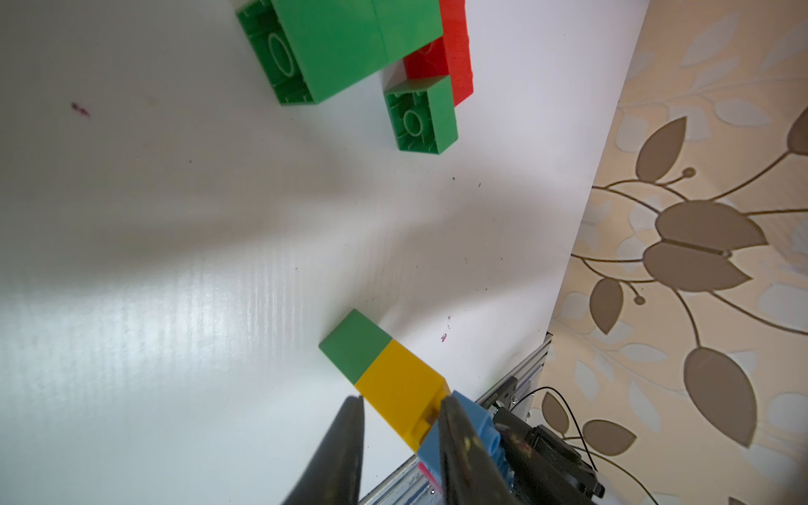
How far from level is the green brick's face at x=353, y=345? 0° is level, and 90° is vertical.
88 deg

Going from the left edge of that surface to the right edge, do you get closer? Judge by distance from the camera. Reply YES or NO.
YES

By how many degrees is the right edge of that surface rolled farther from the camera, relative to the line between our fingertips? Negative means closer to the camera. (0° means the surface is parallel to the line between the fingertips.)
-17

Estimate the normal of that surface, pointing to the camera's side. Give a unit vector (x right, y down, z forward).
x=-0.30, y=-0.68, z=-0.67

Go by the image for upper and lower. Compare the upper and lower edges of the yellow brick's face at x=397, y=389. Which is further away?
the upper edge

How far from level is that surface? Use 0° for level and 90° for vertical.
84 deg

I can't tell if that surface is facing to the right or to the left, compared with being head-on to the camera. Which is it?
to the left

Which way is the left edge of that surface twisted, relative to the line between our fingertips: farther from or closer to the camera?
farther from the camera

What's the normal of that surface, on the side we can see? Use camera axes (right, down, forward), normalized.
x=-0.25, y=-0.65, z=-0.72

